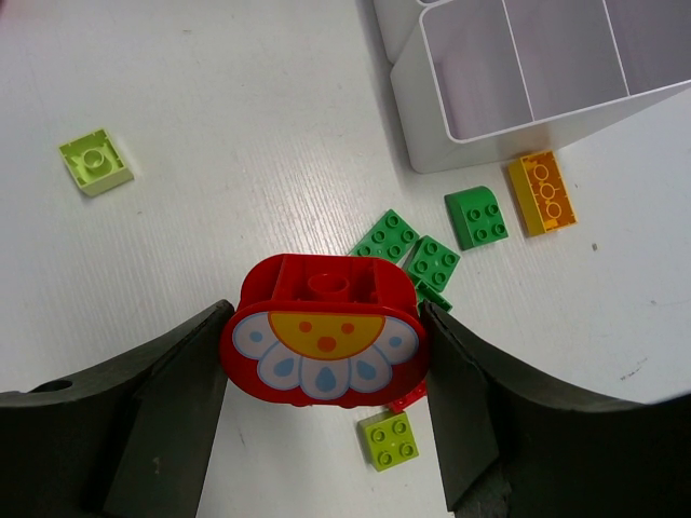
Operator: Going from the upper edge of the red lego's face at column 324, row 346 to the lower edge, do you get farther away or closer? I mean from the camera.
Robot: farther away
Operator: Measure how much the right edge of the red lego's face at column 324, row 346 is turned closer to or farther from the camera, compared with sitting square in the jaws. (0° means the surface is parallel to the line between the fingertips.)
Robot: farther from the camera by 2°
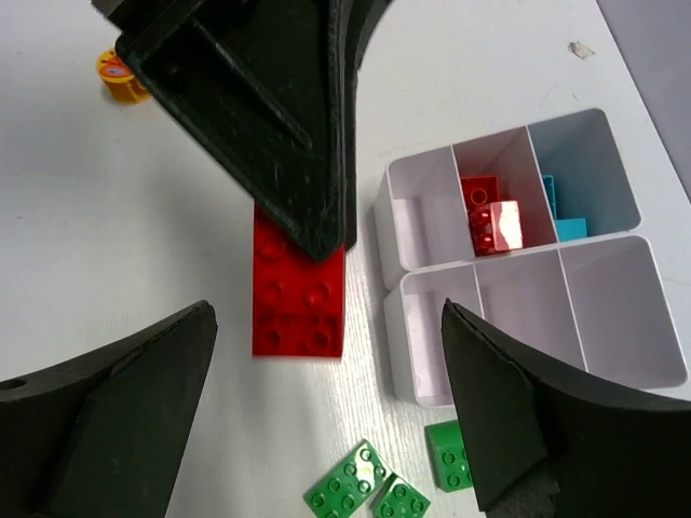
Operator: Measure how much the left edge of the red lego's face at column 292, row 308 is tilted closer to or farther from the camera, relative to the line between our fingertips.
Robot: farther from the camera by 2°
